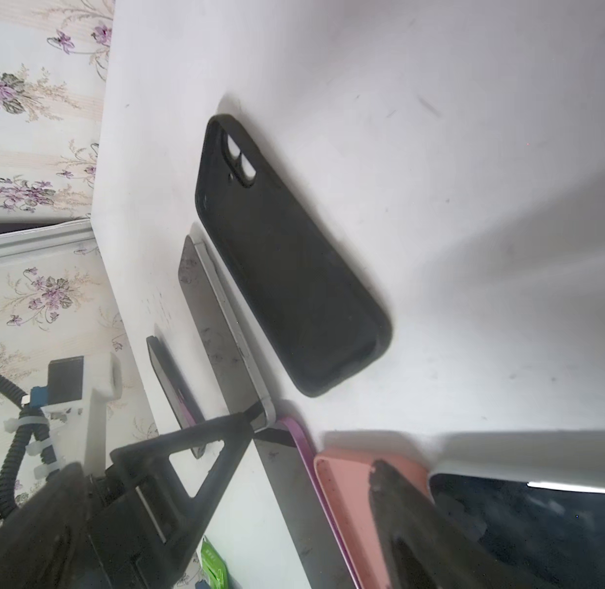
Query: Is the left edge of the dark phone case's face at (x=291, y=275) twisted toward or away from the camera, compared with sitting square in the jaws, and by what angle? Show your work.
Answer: Normal (right, down, forward): (-0.72, 0.26, -0.64)
Line between the fingertips: (0.97, 0.01, 0.23)
Result: 58° away from the camera
